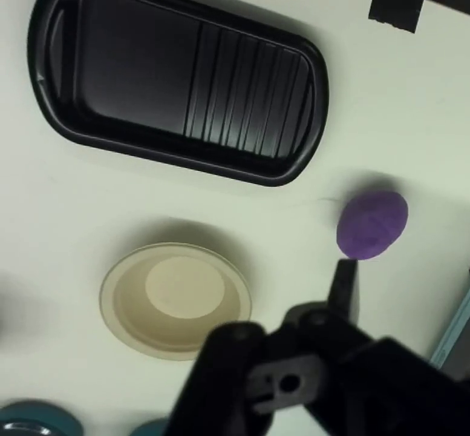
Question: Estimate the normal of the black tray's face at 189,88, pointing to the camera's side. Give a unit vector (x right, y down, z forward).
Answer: x=-0.15, y=0.44, z=-0.88

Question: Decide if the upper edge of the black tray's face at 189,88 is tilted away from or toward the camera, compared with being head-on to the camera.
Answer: toward the camera

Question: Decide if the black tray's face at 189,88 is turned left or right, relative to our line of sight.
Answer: left

